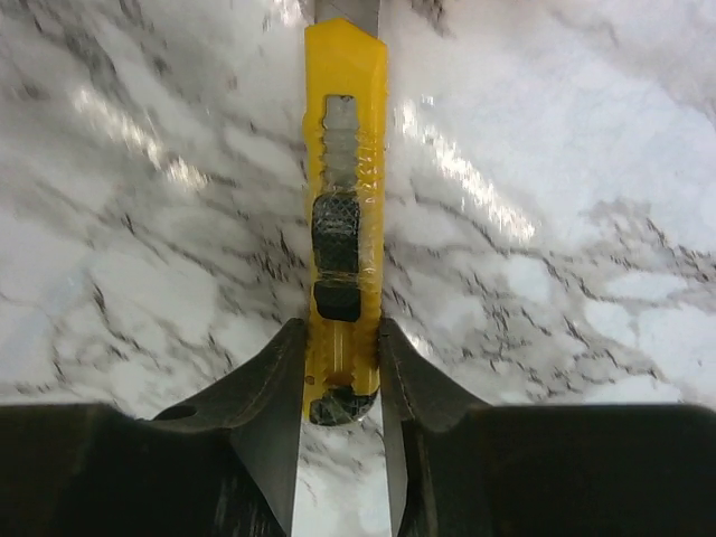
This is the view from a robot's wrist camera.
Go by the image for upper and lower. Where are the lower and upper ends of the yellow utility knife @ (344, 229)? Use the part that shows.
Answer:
(342, 424) and (346, 18)
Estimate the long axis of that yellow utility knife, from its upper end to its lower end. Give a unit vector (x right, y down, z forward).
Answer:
(-0.02, 0.95, 0.30)
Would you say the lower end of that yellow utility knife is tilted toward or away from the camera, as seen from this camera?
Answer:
Away.
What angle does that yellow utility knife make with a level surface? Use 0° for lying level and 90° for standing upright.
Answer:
6°.
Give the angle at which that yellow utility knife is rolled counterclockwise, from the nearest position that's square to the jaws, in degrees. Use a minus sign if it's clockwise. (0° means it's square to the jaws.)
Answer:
-2
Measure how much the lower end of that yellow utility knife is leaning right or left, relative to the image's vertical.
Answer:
1° left.
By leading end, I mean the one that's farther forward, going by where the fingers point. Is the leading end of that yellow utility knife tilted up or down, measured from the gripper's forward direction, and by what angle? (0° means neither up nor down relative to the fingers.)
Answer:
58° up.
